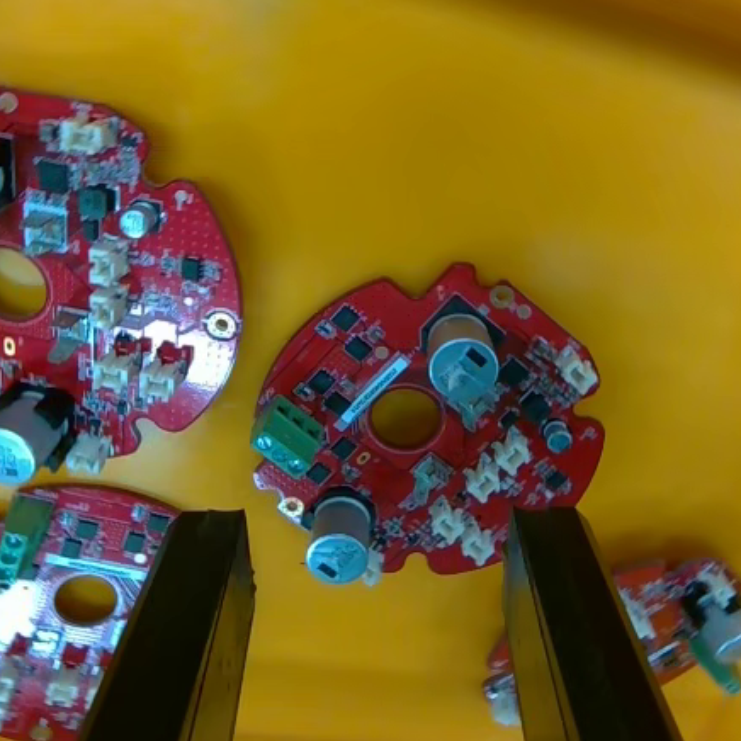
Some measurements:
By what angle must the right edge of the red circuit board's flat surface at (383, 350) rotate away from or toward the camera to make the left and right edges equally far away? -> turn it away from the camera by 2 deg
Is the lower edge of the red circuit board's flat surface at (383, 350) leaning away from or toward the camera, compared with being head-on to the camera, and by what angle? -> away by 28 deg
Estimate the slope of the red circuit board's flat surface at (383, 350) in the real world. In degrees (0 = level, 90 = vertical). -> 9 deg
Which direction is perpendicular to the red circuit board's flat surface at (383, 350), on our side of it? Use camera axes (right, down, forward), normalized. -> [-0.04, 0.49, -0.87]
